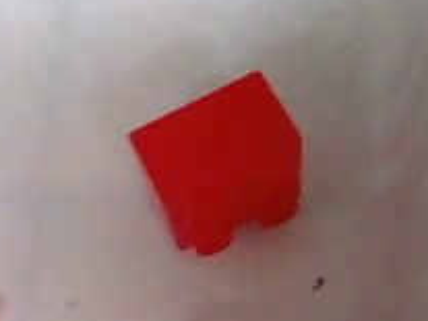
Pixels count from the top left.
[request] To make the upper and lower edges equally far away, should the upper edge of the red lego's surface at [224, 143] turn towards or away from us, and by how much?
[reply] Turn it towards us by 25 deg
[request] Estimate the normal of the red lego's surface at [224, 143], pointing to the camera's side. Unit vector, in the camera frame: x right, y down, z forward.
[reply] x=-0.11, y=-0.40, z=-0.91
